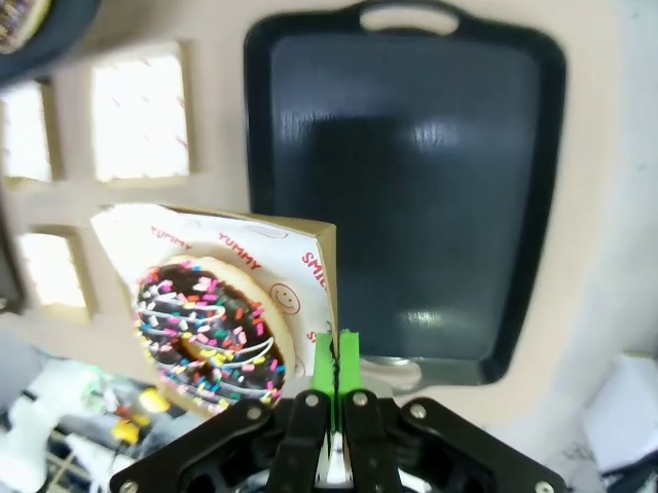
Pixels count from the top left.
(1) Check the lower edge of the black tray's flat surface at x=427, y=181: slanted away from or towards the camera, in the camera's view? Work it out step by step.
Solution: Normal (right, down, forward): x=-0.14, y=0.40, z=-0.91
Result: Away from the camera
